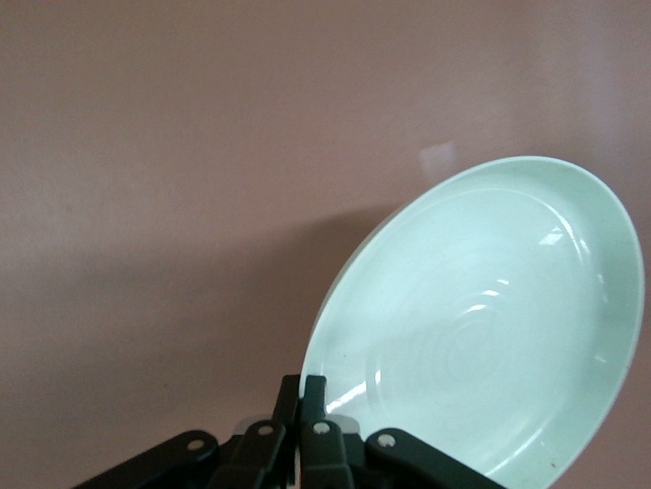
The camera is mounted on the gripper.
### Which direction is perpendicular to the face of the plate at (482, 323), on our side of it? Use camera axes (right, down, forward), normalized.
(0.26, 0.29, -0.92)

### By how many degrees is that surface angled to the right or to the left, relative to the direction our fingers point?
16° right

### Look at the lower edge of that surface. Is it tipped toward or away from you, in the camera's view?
away

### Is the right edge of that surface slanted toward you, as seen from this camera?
no

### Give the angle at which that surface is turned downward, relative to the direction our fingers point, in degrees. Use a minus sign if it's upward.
13

